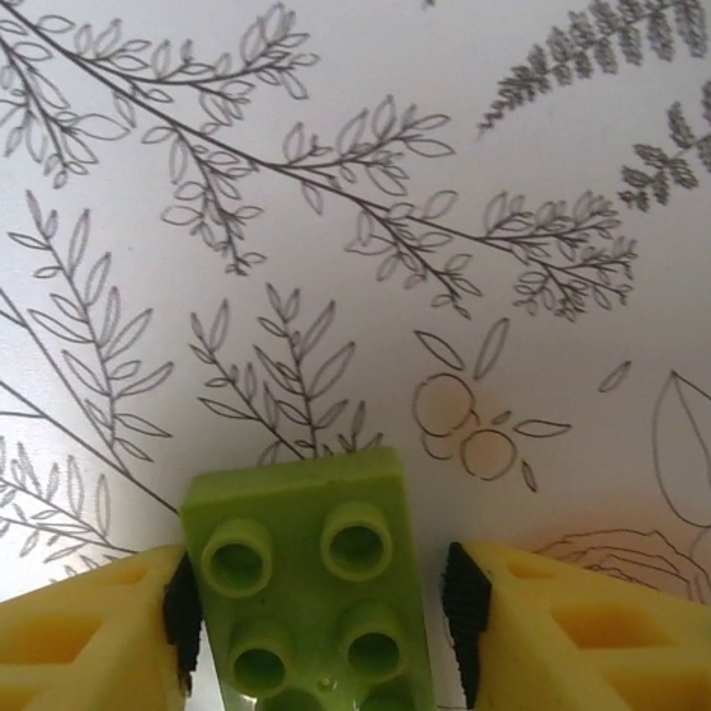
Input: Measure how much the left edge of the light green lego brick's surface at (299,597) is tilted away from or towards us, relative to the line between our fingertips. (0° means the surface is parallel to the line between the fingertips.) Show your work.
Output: Normal (right, down, forward): [0.06, 0.18, -0.98]
Line between the fingertips: [1.00, -0.02, 0.06]
Result: 0°
